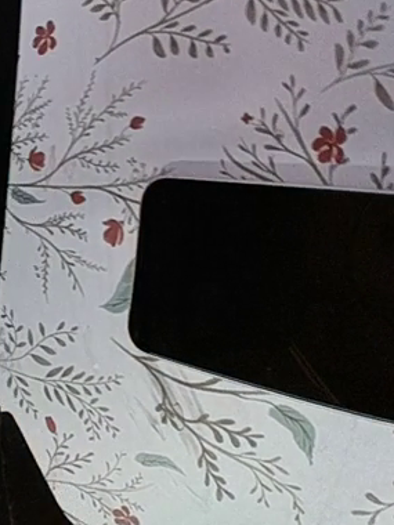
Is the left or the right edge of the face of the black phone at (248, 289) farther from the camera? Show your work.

Normal (right, down, forward): (-0.41, 0.11, -0.91)
Result: The left edge

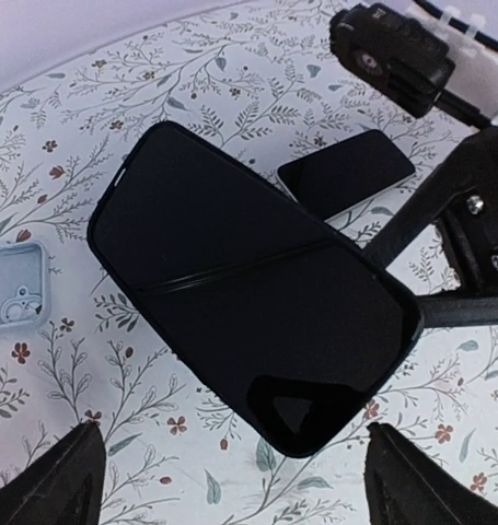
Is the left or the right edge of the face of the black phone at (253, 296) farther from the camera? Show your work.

Normal (right, down, forward): (-0.43, -0.13, -0.89)
Result: The left edge

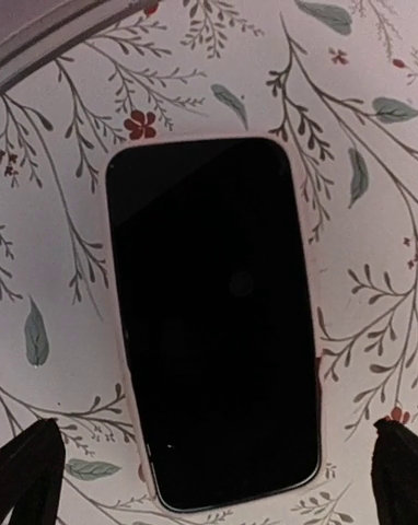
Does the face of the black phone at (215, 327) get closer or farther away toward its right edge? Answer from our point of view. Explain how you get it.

Normal (right, down, forward): (0.13, -0.03, -0.99)
Result: Farther away

